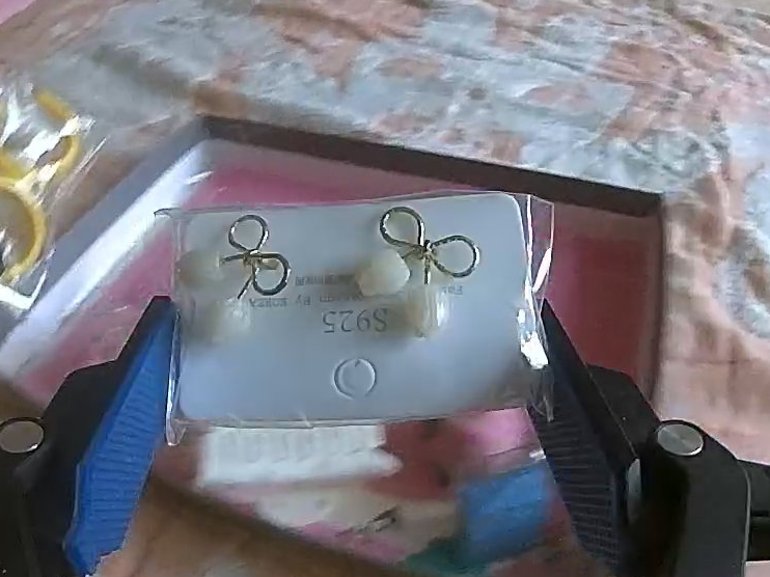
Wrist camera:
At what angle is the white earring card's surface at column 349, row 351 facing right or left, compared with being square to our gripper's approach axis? 7° left
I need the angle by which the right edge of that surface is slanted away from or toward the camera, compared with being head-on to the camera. 5° toward the camera
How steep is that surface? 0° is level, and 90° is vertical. 35°
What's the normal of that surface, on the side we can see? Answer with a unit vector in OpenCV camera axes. x=-0.04, y=-0.11, z=-0.99
